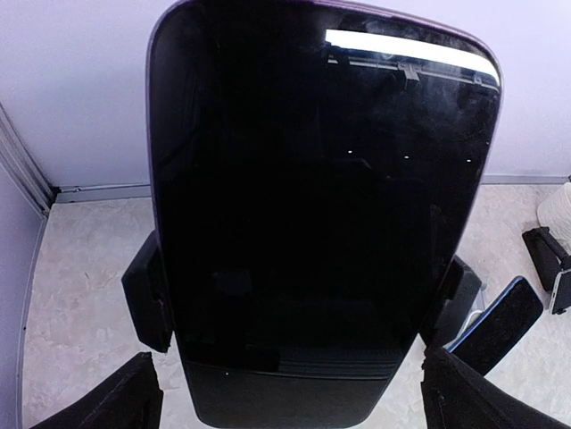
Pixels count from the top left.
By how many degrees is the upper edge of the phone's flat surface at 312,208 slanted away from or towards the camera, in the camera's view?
towards by 23 degrees
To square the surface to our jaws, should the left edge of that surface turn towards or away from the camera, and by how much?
turn it towards the camera by 1 degree
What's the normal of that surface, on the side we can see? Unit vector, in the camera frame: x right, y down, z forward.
x=-0.01, y=0.41, z=-0.91
